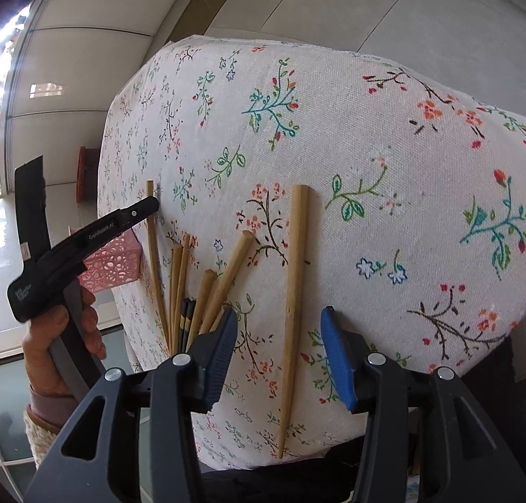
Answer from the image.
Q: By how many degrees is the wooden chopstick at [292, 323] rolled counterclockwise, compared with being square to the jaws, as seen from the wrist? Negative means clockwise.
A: -2
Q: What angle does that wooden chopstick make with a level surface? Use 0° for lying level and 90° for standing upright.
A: 0 degrees
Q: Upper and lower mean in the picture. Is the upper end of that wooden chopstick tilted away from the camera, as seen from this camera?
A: no
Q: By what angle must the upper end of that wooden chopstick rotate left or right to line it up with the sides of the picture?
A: turn it left by 4 degrees
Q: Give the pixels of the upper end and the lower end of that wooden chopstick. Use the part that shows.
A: [299, 185] and [281, 458]
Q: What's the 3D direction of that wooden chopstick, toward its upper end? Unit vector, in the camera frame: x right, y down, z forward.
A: x=0.02, y=-0.97, z=-0.24
